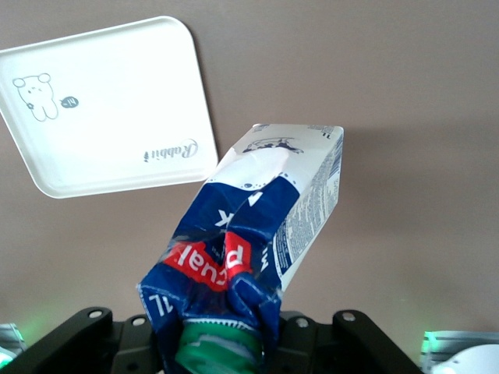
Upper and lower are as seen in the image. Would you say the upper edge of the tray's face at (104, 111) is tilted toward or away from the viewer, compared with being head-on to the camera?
Toward the viewer.
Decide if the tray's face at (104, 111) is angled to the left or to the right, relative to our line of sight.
To the left.
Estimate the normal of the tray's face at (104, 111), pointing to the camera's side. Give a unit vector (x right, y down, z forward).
x=-0.11, y=0.39, z=-0.91
